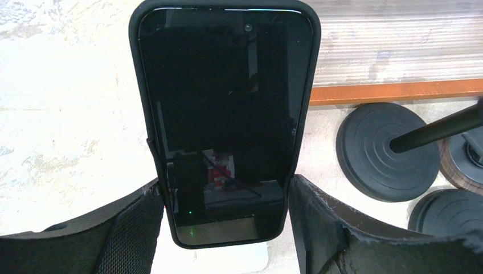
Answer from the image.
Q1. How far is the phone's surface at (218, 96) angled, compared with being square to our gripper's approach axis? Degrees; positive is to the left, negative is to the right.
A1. -7

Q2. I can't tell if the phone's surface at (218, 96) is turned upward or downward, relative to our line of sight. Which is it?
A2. down

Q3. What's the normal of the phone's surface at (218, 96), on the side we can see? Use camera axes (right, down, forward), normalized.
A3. x=0.12, y=0.60, z=-0.79

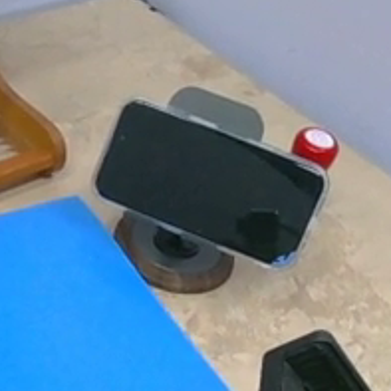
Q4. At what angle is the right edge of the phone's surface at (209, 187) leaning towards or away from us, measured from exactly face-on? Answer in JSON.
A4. {"direction": "towards", "degrees": 3}

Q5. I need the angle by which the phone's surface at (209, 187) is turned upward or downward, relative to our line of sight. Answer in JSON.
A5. {"direction": "down", "degrees": 2}

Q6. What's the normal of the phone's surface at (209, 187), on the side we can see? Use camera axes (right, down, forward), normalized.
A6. x=-0.08, y=0.04, z=-1.00

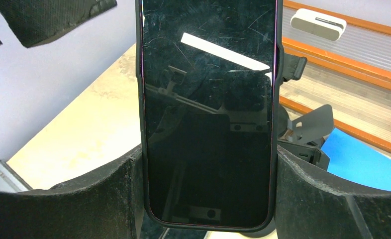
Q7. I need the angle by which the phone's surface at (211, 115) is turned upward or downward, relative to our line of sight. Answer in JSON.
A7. {"direction": "down", "degrees": 6}

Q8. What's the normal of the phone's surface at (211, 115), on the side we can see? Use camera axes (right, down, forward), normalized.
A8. x=-0.16, y=0.13, z=-0.98

